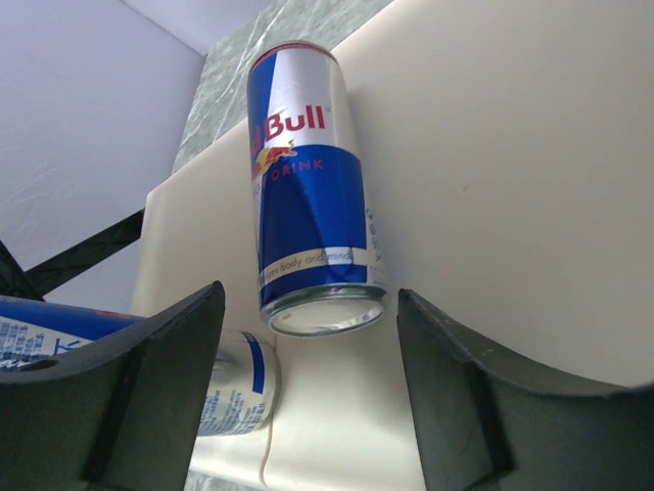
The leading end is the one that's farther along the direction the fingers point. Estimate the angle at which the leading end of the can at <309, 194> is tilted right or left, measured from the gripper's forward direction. 8° left
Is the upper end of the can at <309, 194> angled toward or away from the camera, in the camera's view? Away
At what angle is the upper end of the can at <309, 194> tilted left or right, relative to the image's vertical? 7° left
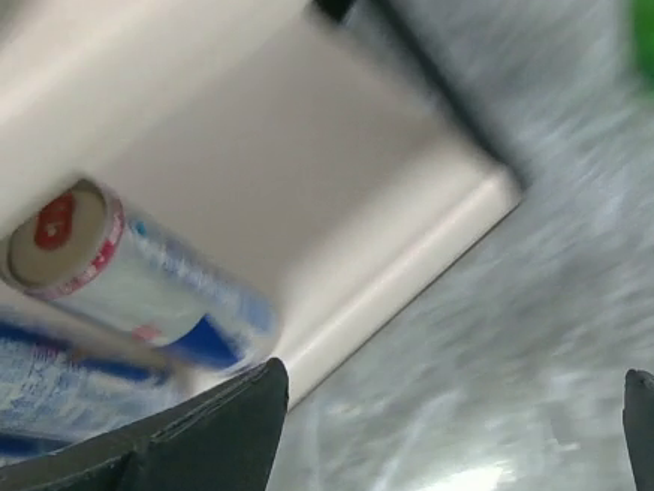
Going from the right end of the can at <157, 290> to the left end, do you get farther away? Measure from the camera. No
